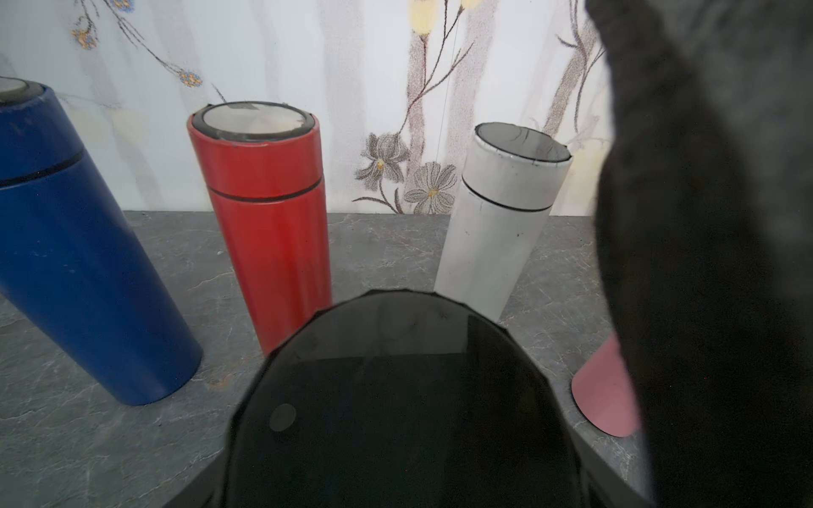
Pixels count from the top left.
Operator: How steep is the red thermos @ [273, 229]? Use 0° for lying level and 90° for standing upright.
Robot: 87 degrees
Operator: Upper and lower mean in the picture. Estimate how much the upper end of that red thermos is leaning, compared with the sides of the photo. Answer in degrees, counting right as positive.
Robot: -11
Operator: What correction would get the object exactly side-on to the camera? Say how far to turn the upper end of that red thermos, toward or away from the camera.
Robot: turn it away from the camera by 37 degrees
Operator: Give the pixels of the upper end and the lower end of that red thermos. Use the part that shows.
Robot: [249, 100] and [295, 344]
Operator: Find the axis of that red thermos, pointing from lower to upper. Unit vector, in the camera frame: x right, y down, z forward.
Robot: x=0.11, y=-0.79, z=-0.60
